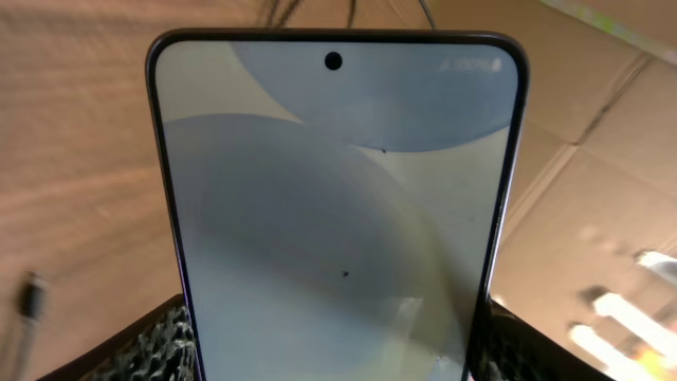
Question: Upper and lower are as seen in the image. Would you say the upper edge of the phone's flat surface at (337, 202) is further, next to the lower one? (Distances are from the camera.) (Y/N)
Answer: N

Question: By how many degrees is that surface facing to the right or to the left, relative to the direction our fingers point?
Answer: Left by 3°.

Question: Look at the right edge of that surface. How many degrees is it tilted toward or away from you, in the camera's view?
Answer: Toward by 3°.

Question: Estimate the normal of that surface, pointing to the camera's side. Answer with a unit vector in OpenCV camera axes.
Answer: (-0.05, 0.35, -0.94)

